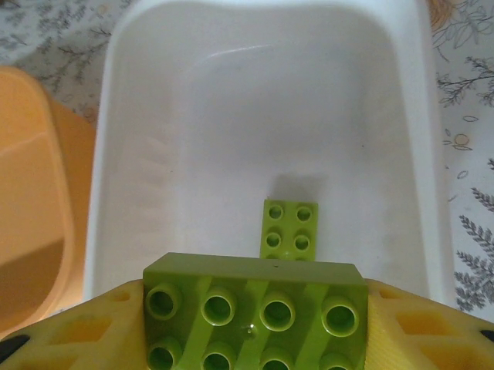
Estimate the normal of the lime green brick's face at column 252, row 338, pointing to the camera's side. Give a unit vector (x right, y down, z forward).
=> x=-0.07, y=0.07, z=-0.99
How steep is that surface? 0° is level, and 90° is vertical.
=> 16 degrees
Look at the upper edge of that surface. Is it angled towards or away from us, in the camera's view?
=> Towards us
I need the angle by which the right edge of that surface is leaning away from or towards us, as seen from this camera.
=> Towards us by 4 degrees
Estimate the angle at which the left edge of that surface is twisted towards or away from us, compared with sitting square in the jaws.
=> Away from us by 4 degrees
